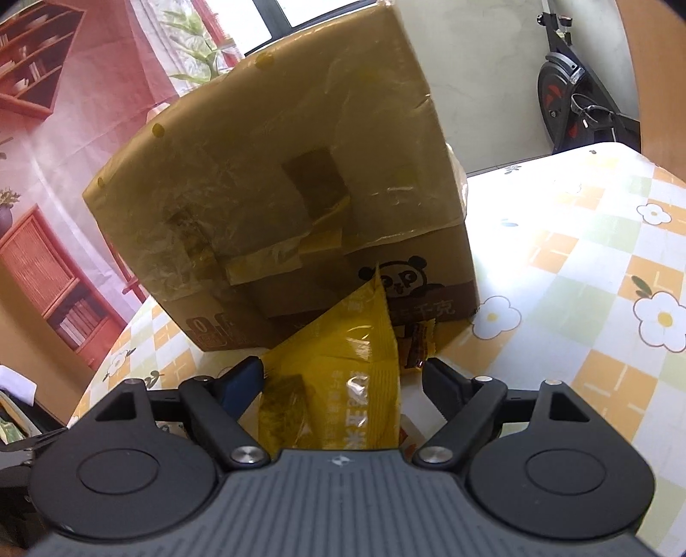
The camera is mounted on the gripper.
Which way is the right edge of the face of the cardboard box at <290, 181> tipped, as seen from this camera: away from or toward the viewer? Toward
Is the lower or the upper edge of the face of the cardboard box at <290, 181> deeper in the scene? Lower
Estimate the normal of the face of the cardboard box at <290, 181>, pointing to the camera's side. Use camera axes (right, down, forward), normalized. (-0.16, 0.65, -0.74)
